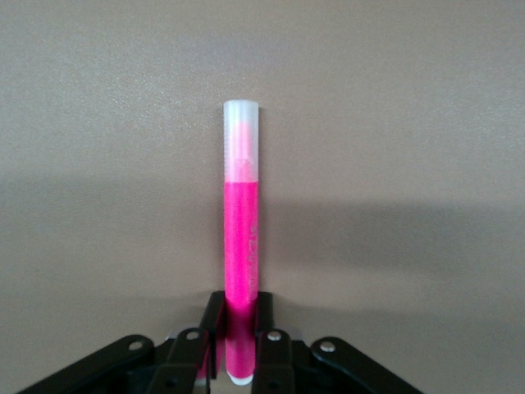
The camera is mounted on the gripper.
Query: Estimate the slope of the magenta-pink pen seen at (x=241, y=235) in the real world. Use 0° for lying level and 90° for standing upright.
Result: 1°
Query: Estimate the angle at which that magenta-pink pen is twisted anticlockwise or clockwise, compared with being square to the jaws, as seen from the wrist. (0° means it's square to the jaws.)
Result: clockwise by 2°
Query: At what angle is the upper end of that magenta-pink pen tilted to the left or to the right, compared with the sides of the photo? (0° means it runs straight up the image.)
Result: to the right by 1°
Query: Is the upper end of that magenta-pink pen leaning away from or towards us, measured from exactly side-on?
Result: towards us
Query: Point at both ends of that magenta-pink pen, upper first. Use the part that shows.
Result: (x=243, y=100) and (x=239, y=384)
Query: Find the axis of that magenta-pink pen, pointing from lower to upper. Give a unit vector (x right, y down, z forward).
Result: [0.02, -1.00, -0.09]
